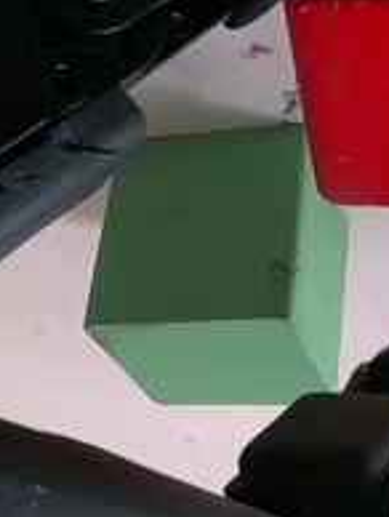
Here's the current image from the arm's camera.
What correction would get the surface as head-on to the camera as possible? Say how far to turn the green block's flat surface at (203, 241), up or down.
Turn it down by 33°
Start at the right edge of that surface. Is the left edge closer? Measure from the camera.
No
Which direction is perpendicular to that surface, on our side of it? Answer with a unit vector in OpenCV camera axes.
x=-0.30, y=-0.51, z=-0.81
